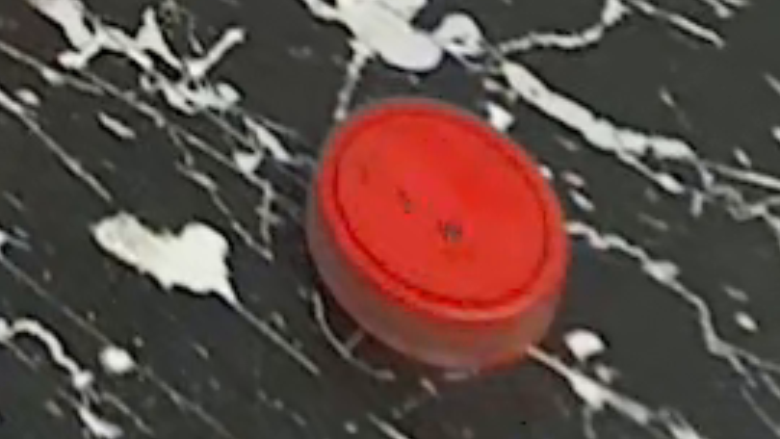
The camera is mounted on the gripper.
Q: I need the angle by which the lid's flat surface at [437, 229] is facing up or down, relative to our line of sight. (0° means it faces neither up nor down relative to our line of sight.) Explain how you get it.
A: Normal (right, down, forward): x=0.16, y=-0.53, z=-0.83
Result: Up by 32°
